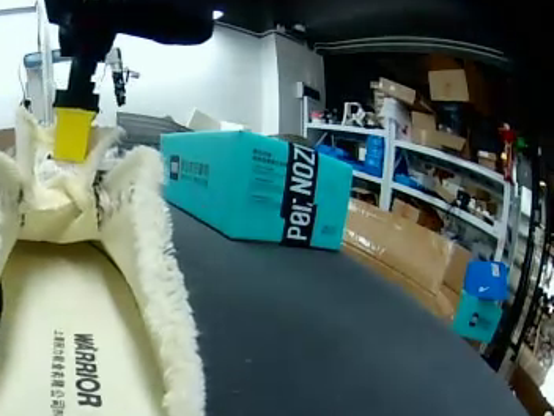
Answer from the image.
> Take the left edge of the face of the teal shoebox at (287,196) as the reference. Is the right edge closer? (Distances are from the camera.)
No.
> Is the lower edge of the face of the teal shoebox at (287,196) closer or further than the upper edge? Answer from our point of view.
Further.
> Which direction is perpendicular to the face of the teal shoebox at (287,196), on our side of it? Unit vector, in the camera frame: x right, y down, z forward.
[0.57, 0.23, -0.79]
